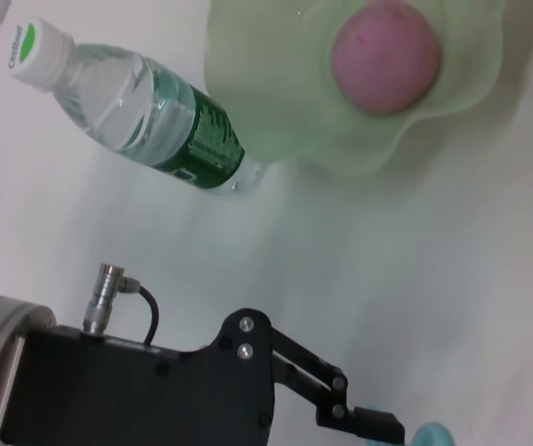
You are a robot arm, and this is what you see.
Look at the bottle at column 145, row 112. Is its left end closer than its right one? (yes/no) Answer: Yes
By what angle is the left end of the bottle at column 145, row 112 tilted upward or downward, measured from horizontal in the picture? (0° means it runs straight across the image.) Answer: Up by 31 degrees
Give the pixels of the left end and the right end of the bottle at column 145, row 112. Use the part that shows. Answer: column 13, row 32 and column 258, row 181
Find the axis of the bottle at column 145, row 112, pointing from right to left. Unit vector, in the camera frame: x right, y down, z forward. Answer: [-0.64, -0.35, -0.68]
